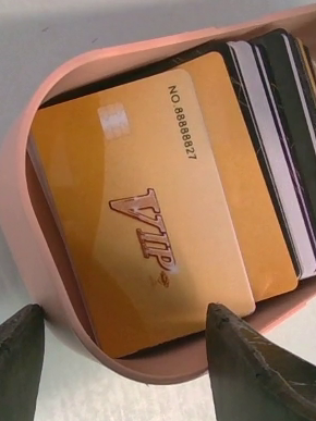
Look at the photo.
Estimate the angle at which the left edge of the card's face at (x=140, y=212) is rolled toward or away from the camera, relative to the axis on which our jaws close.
Toward by 5°.
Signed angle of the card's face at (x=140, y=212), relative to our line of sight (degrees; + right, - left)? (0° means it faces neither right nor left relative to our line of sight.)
7
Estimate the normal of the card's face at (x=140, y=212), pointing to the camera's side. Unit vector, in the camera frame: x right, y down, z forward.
(0.15, -0.02, -0.99)
